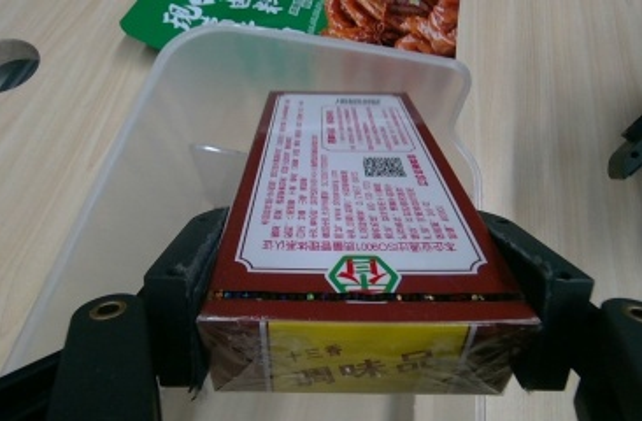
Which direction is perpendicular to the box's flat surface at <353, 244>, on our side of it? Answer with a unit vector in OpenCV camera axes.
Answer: x=0.04, y=-0.77, z=-0.63
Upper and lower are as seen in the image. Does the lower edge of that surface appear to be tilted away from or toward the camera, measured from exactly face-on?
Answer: toward
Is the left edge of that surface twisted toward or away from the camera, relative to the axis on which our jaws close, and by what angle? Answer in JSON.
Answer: {"direction": "toward", "degrees": 2}
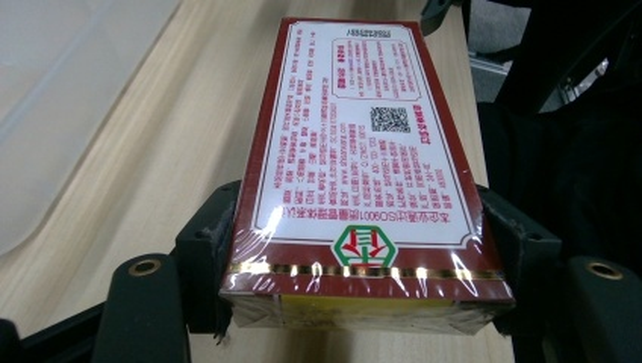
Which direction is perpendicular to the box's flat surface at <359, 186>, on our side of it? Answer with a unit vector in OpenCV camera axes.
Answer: x=0.02, y=-0.57, z=-0.82
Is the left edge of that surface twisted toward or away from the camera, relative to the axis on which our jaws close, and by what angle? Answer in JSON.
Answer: {"direction": "toward", "degrees": 1}
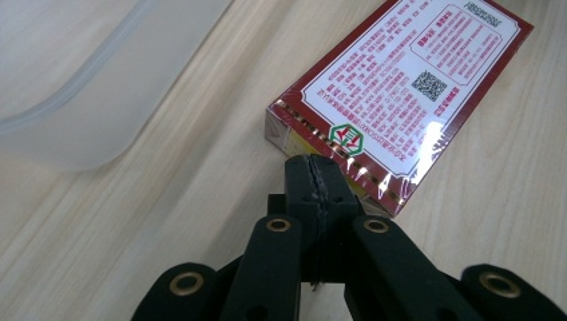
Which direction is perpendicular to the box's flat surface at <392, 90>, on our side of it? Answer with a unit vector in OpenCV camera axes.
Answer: x=0.08, y=-0.33, z=-0.94
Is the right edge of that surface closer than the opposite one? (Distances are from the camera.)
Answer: no
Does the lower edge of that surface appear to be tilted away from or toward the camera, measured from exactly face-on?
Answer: toward
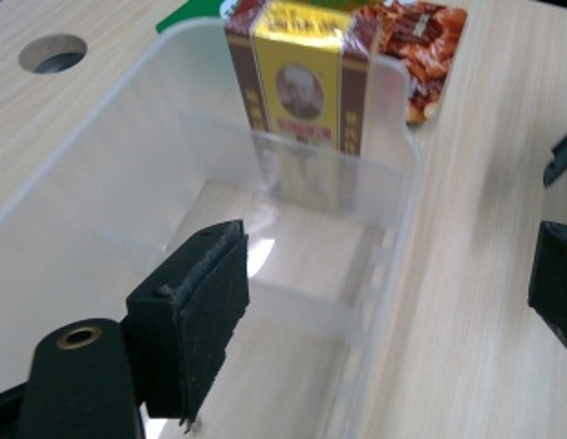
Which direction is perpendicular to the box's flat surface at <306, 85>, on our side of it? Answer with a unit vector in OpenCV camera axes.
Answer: x=-0.34, y=0.81, z=-0.48
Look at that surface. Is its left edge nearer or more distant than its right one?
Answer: more distant
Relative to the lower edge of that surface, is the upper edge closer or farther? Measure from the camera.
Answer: closer
